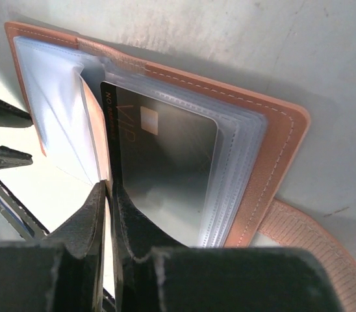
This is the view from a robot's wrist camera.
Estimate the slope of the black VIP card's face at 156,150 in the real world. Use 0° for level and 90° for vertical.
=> 2 degrees
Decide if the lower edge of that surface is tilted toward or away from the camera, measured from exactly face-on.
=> away
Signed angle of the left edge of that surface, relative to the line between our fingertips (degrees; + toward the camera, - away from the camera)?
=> -41
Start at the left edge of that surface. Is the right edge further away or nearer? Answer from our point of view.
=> nearer
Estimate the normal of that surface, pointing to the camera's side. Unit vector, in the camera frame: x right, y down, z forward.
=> (-0.50, 0.50, -0.71)
